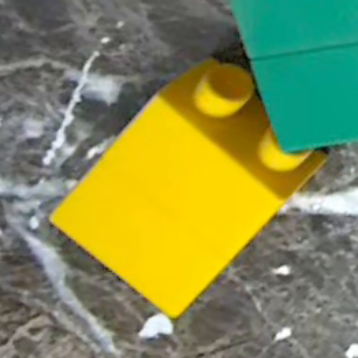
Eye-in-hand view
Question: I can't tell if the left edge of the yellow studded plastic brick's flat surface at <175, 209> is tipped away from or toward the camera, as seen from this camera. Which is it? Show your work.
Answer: Normal (right, down, forward): x=-0.56, y=0.50, z=-0.66
Result: Away.

